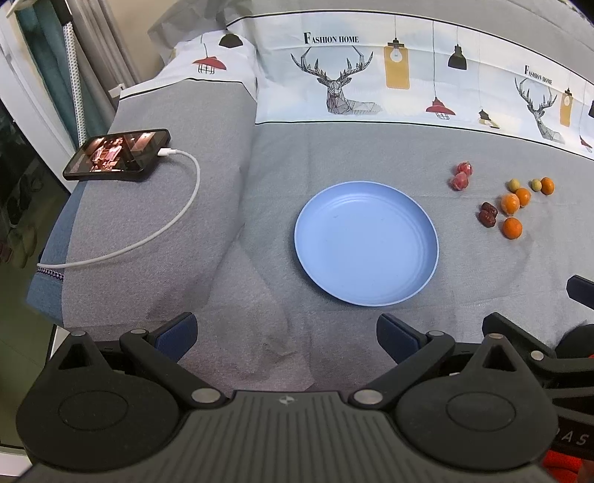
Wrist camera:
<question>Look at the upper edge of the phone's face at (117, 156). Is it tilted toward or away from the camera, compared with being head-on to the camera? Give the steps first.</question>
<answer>Normal (right, down, forward): (0.00, -0.50, -0.86)
Result: Away from the camera.</answer>
